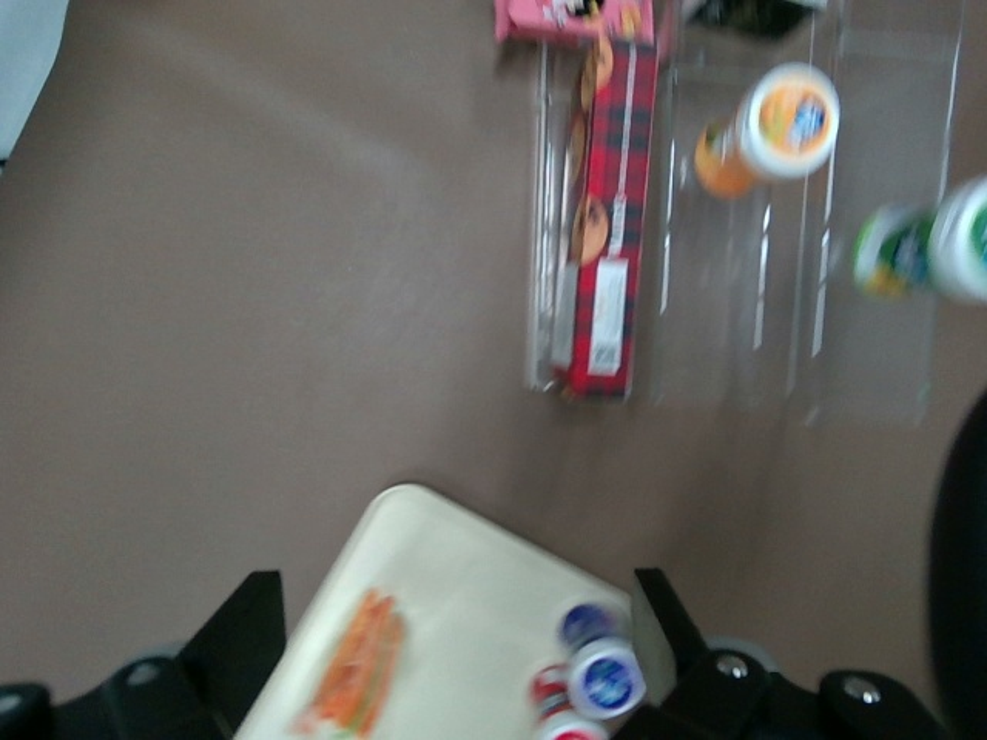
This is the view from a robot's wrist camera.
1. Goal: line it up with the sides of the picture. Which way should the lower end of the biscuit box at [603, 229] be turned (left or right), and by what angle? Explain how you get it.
Ends: lower [585, 398]; upper [622, 38]
Result: Turn it 6° right.
